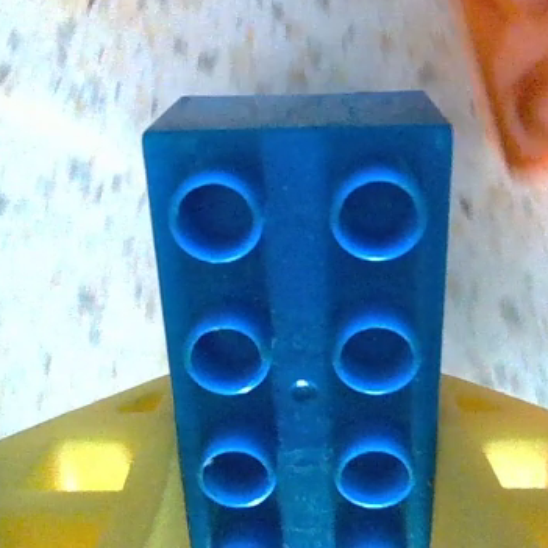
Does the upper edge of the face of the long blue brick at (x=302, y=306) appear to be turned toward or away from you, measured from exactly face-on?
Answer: toward
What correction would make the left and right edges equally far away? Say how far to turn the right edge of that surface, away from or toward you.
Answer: turn it 2° away from me
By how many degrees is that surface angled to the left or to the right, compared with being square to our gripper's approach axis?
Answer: 2° left
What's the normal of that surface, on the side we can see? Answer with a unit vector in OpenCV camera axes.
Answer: x=-0.08, y=0.43, z=-0.90
